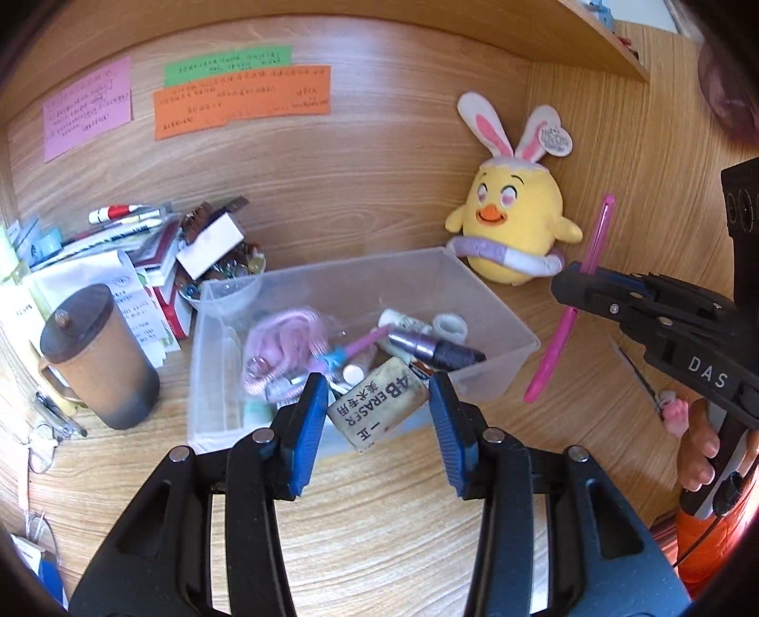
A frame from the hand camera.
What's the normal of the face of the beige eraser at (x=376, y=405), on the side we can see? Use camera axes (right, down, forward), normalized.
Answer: [-0.02, -0.51, -0.86]
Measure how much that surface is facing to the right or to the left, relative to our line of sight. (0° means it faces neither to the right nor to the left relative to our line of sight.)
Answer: 2 degrees left.
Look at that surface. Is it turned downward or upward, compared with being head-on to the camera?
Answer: Up.
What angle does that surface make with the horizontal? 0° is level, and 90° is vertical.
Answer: 20 degrees.
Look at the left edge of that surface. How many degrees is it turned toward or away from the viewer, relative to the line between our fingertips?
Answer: 2 degrees away.
